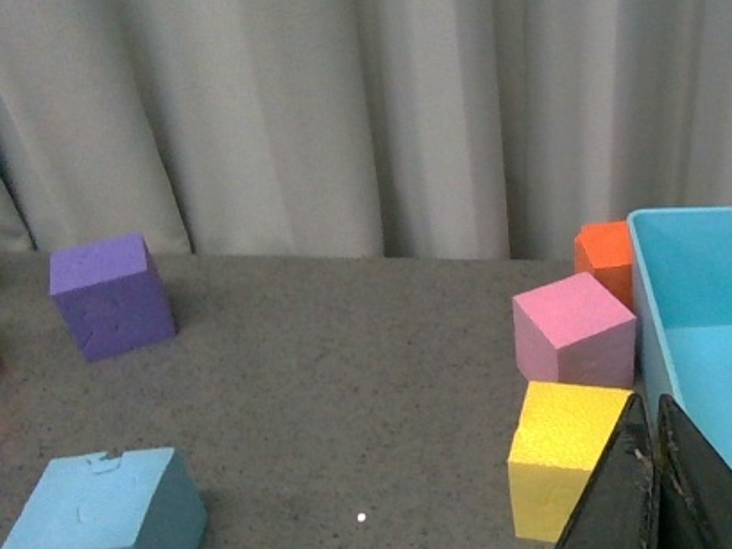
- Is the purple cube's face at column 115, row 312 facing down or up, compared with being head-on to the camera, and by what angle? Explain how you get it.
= Normal (right, down, forward): (0.33, 0.50, -0.80)
Result: down by 33°
